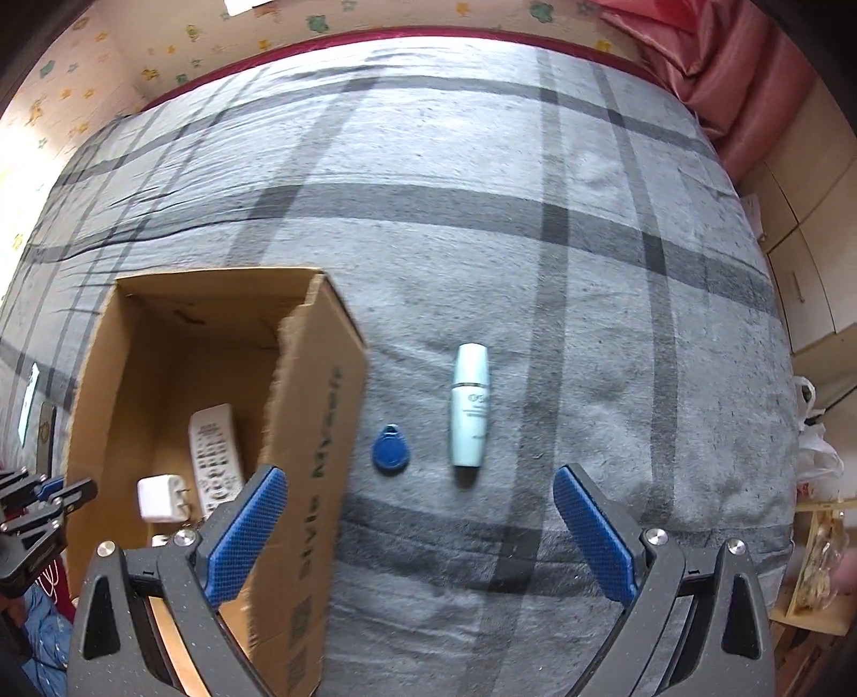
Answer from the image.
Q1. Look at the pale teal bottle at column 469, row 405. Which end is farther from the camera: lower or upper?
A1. the upper end

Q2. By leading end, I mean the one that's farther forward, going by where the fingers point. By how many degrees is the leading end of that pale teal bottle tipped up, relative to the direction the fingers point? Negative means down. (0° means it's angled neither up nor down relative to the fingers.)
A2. 59

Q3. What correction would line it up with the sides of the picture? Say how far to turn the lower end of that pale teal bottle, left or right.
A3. turn it 2 degrees right

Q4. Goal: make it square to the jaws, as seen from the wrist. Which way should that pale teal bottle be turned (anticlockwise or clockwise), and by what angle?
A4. turn it 4 degrees anticlockwise

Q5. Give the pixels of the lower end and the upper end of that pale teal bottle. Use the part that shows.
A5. column 467, row 468 and column 470, row 343

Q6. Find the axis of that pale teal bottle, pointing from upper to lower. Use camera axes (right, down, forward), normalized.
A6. x=-0.05, y=0.94, z=-0.34

